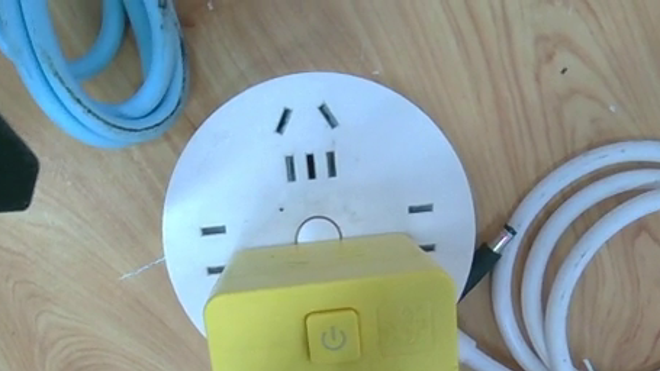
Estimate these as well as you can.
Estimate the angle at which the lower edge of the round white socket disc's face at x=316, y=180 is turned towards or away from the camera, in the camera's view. away by 2°
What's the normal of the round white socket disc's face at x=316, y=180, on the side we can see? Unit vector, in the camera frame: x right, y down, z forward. x=0.01, y=0.04, z=-1.00
